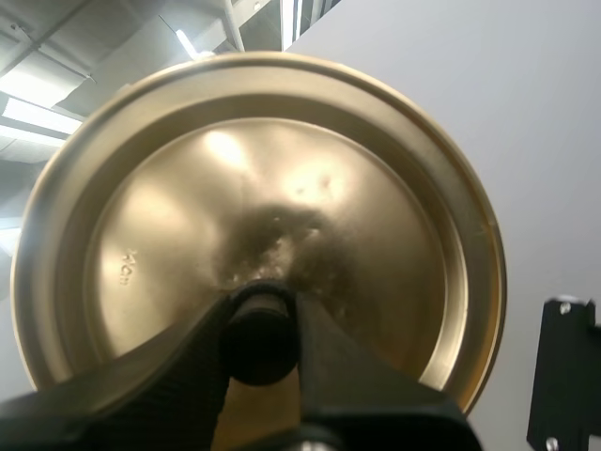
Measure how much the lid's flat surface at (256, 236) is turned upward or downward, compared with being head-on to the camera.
3 degrees downward
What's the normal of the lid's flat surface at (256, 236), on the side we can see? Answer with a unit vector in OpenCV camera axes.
(0.03, 0.02, -1.00)
